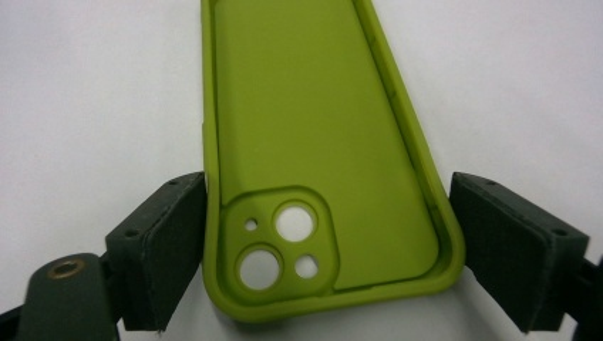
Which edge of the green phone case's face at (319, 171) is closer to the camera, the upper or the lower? the lower edge
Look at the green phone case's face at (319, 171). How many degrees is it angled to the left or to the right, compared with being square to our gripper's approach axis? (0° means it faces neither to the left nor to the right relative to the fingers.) 0 degrees
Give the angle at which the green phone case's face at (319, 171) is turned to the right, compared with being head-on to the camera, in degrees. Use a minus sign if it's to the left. 4
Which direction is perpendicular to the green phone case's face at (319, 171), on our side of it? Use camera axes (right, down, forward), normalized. [0.01, -0.42, -0.91]
